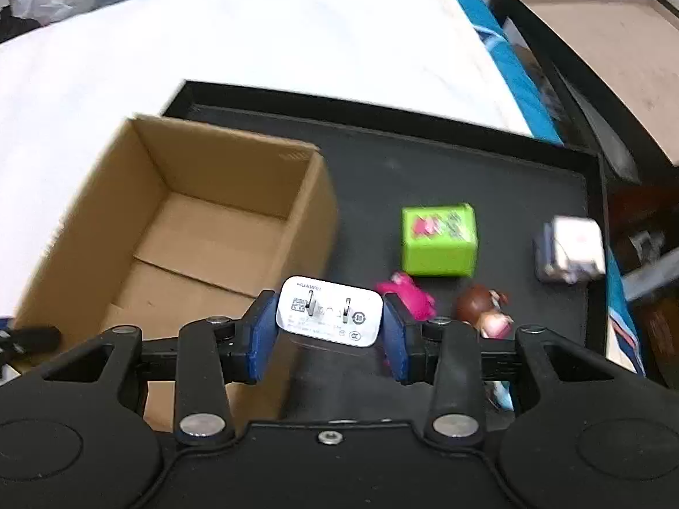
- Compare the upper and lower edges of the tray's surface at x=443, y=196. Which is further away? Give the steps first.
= Normal (right, down, forward): [-0.03, -0.39, -0.92]
Result: Upper.
